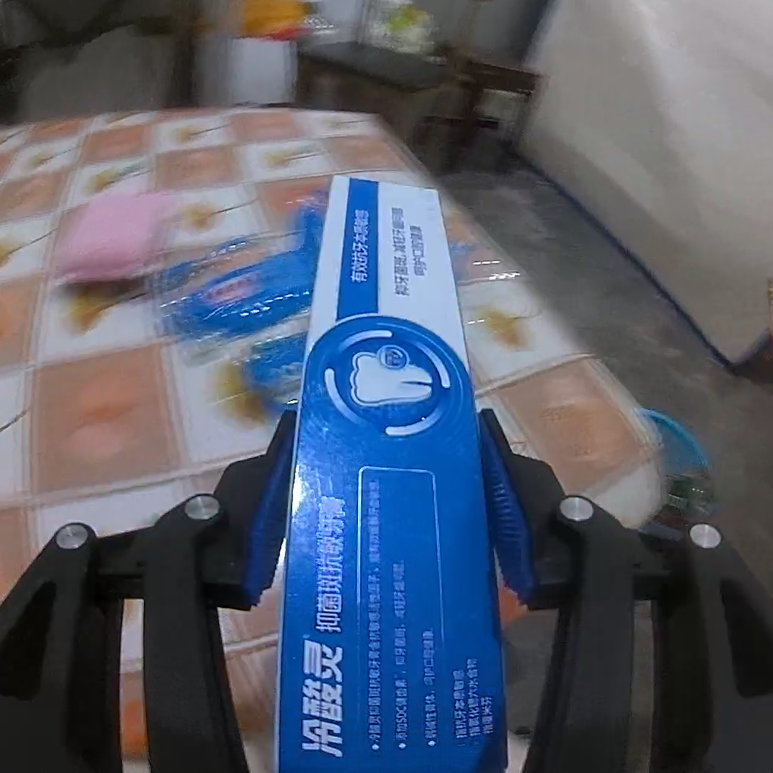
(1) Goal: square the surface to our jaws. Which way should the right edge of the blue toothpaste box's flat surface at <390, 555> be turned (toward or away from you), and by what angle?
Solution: turn it 6 degrees toward me
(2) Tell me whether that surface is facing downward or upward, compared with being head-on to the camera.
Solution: upward
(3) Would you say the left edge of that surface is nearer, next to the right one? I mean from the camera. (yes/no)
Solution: yes
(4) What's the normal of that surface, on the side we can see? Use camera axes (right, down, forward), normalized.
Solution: (0.13, -0.60, -0.79)
